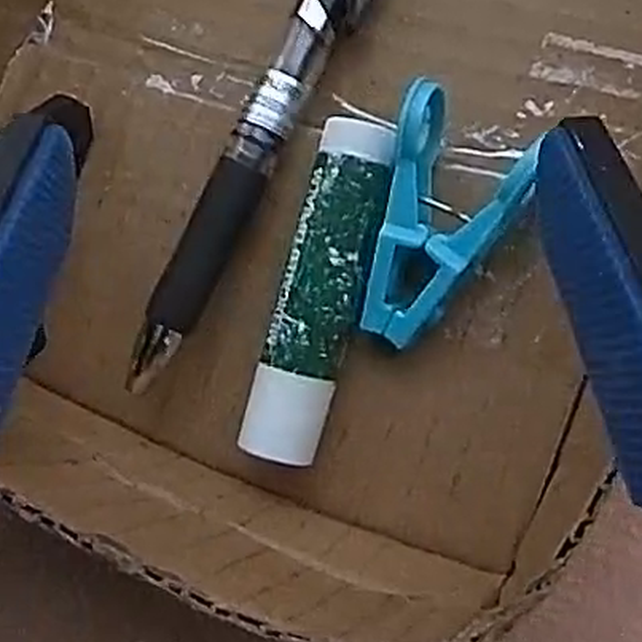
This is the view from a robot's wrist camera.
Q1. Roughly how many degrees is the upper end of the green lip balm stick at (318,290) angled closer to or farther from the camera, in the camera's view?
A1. 0°

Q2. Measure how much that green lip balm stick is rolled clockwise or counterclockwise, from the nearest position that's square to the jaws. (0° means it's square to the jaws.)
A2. 18° CW

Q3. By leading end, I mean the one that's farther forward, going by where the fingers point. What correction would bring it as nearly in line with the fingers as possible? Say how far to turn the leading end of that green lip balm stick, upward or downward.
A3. turn it 52° down

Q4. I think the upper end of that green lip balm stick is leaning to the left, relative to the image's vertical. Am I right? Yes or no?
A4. no

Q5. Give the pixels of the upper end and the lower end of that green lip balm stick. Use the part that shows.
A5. (363,114) and (270,463)

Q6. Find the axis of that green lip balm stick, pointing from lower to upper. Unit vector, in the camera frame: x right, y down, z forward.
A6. x=0.25, y=-0.97, z=-0.04

